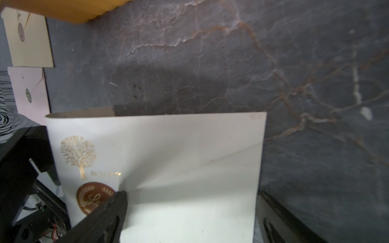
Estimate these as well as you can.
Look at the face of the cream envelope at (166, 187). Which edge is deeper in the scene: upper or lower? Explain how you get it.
Normal (right, down, forward): (0.03, 0.14, -0.99)
Result: Lower.
